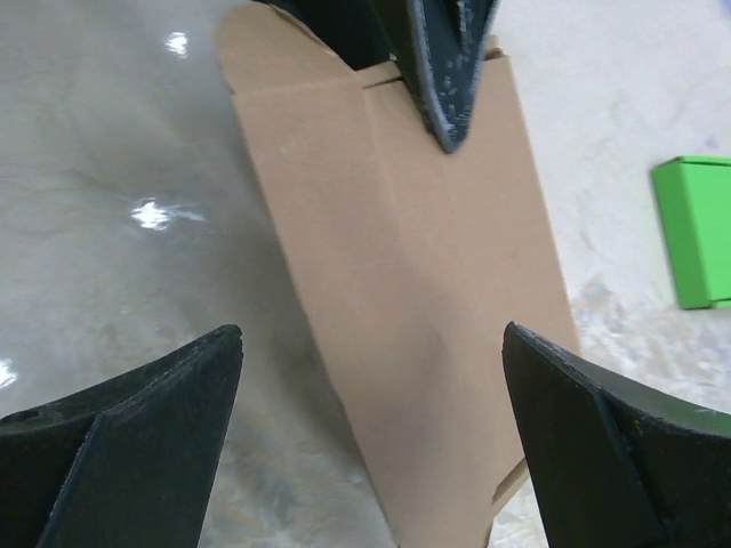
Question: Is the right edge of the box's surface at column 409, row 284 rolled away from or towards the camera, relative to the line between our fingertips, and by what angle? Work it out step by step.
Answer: Normal (right, down, forward): x=0.56, y=-0.05, z=-0.82
Line between the fingertips: x=1.00, y=0.00, z=-0.02
Result: away from the camera by 36°

